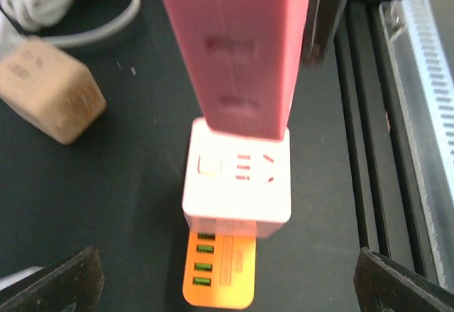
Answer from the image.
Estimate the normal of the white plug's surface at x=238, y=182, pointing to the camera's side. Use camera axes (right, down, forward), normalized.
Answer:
(0.06, -0.40, -0.91)
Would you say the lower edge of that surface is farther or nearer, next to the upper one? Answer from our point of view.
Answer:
nearer
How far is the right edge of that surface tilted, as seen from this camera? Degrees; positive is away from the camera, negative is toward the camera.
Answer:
6
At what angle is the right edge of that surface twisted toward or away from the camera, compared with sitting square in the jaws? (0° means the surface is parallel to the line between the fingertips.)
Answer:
5° away
